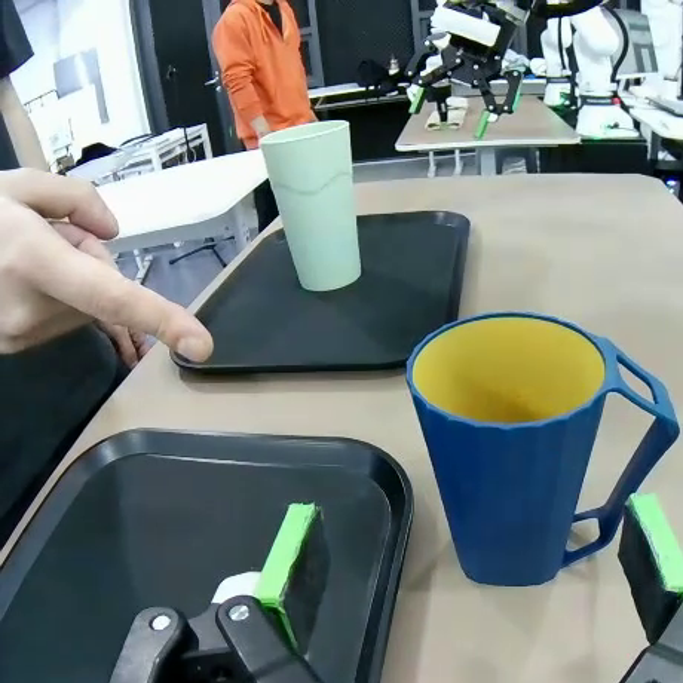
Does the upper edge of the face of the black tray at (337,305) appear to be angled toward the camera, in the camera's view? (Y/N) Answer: N
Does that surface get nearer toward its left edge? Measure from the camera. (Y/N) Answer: N
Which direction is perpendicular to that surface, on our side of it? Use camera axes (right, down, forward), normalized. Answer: x=-0.18, y=-0.84, z=-0.51
